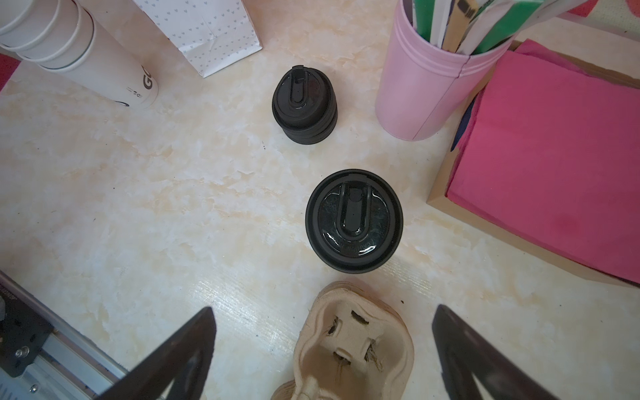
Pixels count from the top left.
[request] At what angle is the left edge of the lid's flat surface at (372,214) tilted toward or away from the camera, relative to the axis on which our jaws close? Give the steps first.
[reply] Normal (right, down, forward): [-0.09, -0.14, -0.99]
Line between the fingertips: [1.00, 0.01, -0.01]
Result: 5° away from the camera
